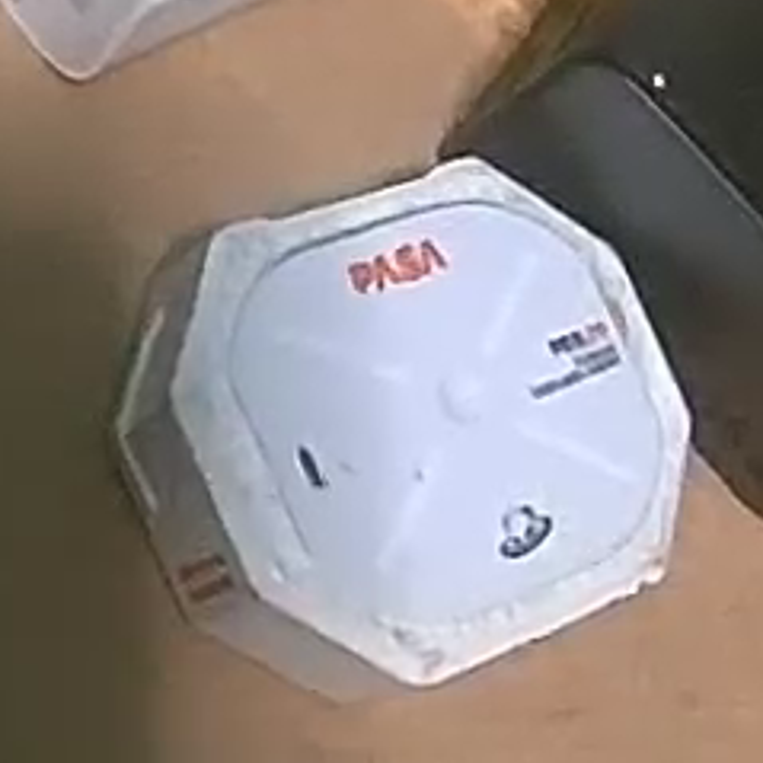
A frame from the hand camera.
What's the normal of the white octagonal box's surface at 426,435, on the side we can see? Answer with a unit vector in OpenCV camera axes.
(0.47, -0.29, -0.83)
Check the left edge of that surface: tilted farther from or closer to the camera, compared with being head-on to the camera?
closer
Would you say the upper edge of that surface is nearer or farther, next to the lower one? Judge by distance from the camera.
farther
